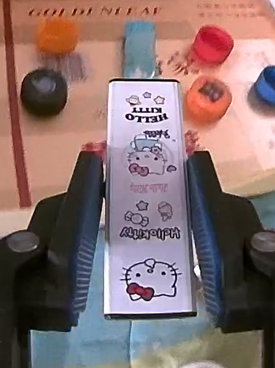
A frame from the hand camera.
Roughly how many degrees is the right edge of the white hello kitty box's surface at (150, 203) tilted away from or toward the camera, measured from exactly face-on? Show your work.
Normal (right, down, forward): x=0.11, y=-0.32, z=-0.94
Result: 8 degrees away from the camera
